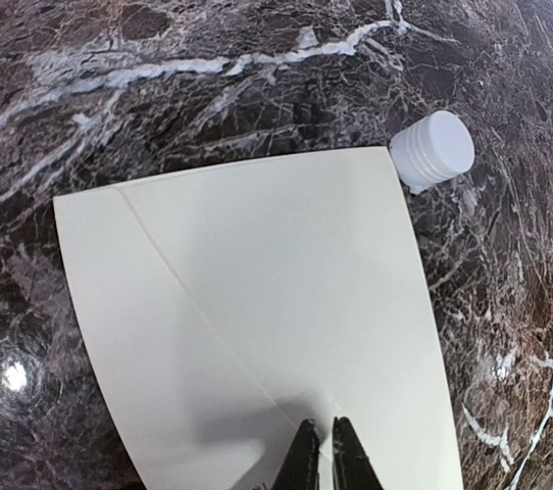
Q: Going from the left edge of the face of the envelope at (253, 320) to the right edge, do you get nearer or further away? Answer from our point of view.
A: Further away
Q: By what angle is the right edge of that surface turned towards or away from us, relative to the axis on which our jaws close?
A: Away from us by 29°
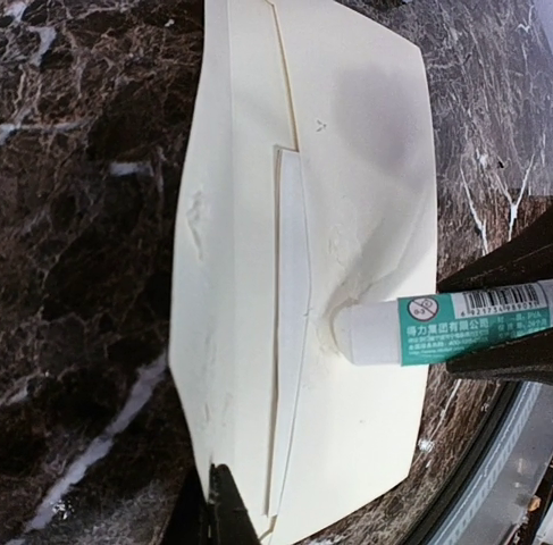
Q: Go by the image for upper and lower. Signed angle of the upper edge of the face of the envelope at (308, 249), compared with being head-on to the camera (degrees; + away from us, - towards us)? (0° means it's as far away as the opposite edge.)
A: -2
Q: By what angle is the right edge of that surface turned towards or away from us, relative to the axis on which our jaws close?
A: Away from us by 27°
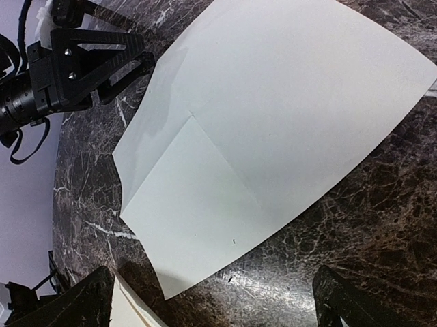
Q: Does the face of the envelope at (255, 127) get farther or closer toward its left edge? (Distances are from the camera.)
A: Farther
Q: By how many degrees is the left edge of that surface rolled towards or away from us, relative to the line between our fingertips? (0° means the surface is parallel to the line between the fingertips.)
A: Away from us by 39°
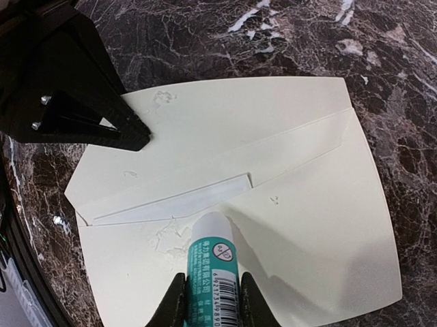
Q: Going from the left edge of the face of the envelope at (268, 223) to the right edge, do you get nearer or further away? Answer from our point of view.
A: Nearer
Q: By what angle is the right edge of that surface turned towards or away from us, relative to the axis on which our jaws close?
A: Towards us by 21°
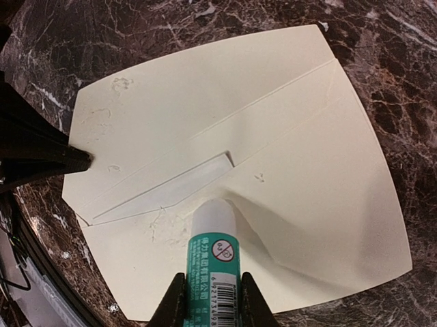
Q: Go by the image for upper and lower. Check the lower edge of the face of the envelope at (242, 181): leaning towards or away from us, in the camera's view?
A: Away from us
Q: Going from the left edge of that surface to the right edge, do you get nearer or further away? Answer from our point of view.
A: Nearer
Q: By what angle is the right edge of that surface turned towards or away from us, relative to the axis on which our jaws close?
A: Towards us by 24°
